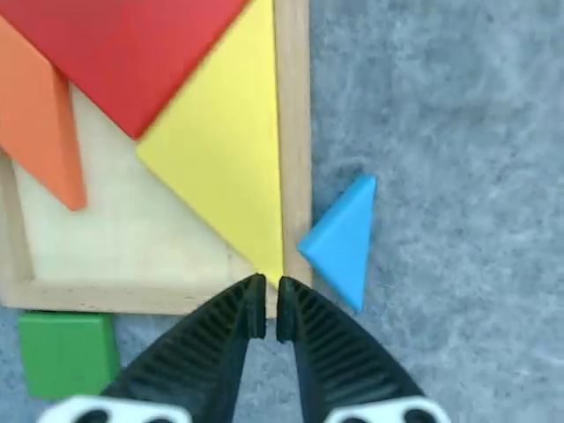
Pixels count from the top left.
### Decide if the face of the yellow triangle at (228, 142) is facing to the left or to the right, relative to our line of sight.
Left.

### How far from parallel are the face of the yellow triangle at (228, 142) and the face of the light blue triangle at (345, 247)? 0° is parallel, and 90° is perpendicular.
27°.

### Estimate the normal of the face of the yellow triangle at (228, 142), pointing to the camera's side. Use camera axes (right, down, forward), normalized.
[-0.12, 0.23, -0.97]

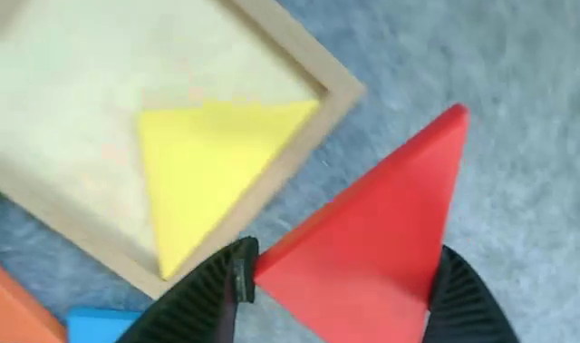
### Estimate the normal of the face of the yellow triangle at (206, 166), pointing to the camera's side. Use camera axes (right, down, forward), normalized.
[0.07, 0.23, -0.97]

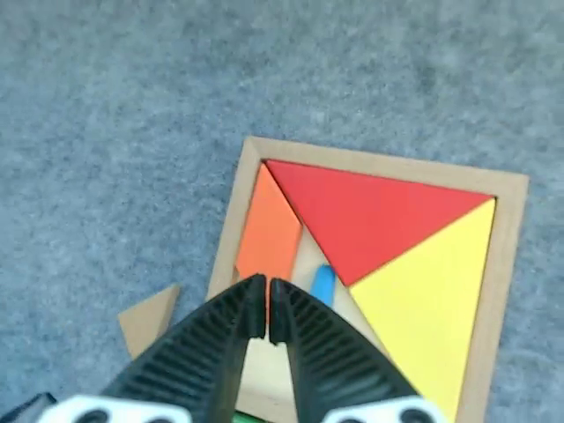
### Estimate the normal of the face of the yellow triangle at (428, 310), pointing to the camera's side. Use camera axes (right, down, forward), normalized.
[-0.26, -0.14, -0.95]

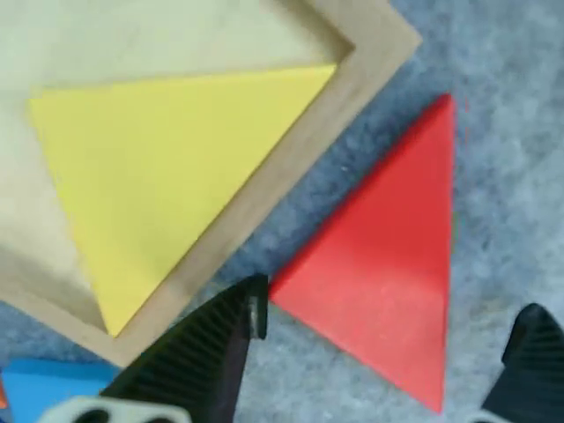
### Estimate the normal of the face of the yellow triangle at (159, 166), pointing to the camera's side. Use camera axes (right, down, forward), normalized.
[-0.03, 0.42, -0.91]

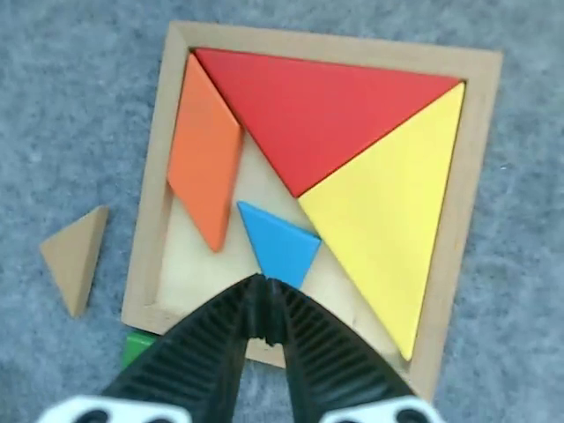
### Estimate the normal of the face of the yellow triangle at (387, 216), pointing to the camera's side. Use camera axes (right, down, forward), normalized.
[-0.21, 0.01, -0.98]

